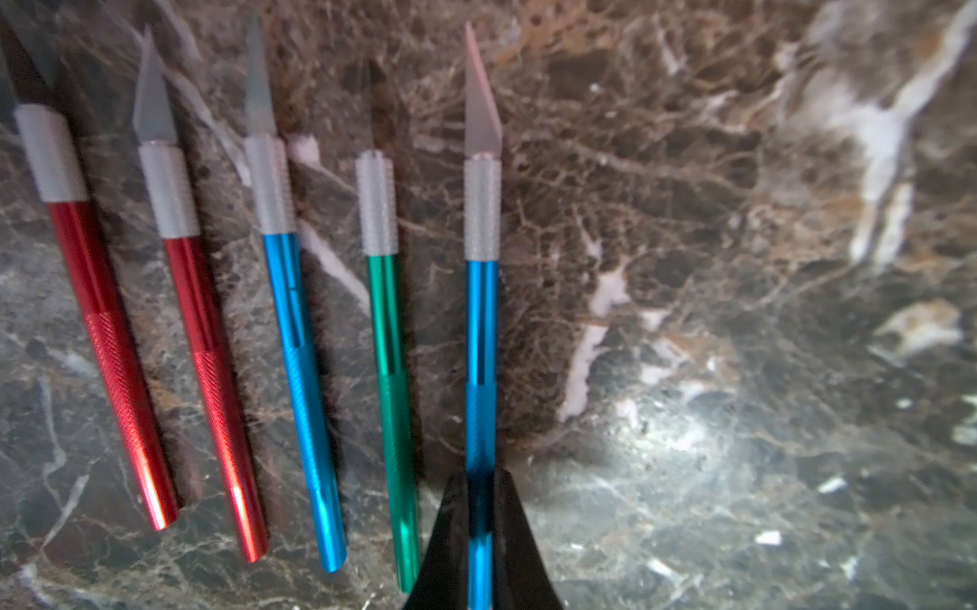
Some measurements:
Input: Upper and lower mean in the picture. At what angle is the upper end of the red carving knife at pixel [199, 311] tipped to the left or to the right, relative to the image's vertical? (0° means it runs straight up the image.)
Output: to the left by 13°
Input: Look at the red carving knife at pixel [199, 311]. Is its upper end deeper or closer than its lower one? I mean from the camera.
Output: closer
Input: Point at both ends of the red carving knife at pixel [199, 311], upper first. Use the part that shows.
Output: [132, 26] and [259, 558]
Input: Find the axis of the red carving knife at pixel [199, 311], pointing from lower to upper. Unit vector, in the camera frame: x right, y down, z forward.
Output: (-0.04, -0.96, -0.27)
